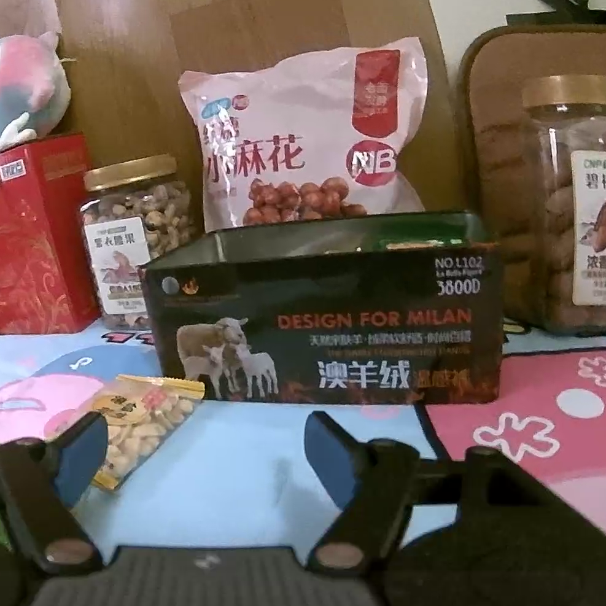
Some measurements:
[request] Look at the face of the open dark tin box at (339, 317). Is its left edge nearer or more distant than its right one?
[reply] More distant
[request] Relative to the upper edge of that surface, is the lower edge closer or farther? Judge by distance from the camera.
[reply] Farther
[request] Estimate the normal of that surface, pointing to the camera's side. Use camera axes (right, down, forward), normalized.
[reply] x=-0.21, y=0.32, z=-0.92
